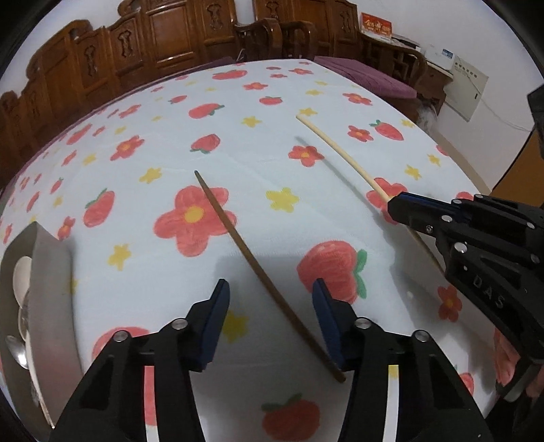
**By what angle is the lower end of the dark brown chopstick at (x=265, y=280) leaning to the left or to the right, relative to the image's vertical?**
right by 35°

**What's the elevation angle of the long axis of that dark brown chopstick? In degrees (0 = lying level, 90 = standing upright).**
0°

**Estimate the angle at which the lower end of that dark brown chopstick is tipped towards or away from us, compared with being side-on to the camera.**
towards by 23°

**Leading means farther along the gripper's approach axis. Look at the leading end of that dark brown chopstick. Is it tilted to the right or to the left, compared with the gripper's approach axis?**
left

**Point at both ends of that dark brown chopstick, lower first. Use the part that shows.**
(x=342, y=382) and (x=194, y=171)

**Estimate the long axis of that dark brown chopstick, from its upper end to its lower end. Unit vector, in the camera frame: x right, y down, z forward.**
(0.56, 0.69, -0.46)

